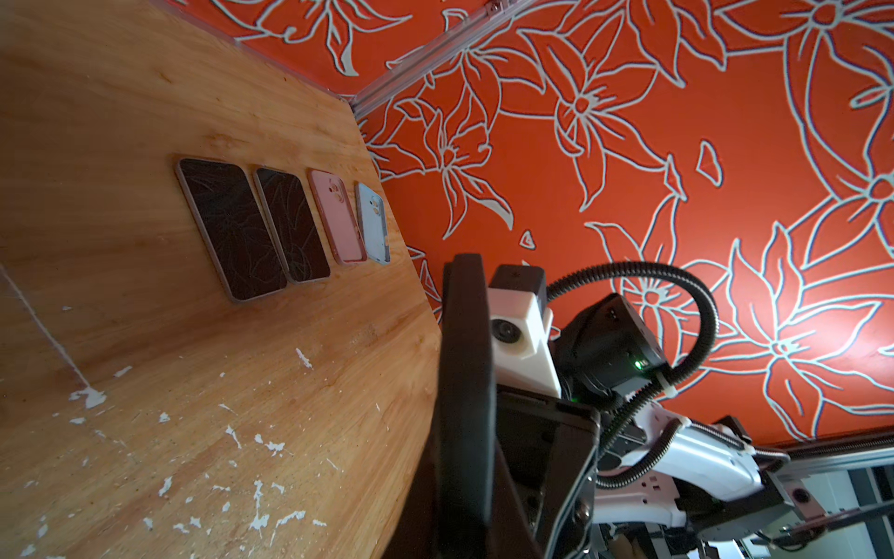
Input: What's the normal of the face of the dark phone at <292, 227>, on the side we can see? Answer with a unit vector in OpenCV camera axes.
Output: x=0.87, y=-0.32, z=-0.37
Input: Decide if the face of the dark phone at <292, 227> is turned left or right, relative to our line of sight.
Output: right
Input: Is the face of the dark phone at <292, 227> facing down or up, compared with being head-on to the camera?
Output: up
